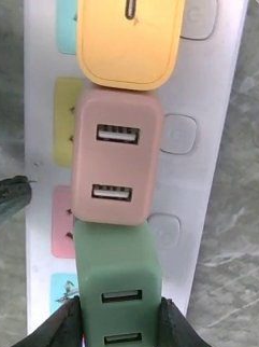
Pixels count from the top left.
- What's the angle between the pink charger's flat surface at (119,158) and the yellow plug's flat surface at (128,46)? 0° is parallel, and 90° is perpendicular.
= 3°
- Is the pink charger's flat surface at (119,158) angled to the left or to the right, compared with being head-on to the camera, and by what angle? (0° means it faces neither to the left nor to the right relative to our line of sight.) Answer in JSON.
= {"direction": "none", "degrees": 0}
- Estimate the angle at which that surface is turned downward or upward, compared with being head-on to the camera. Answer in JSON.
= {"direction": "down", "degrees": 16}
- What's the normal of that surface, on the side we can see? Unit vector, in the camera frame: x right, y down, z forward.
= x=0.02, y=0.31, z=-0.95
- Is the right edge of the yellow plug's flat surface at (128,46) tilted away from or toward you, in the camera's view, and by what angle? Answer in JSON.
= {"direction": "away", "degrees": 2}
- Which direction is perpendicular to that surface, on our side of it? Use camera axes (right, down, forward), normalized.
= x=0.03, y=0.26, z=-0.96
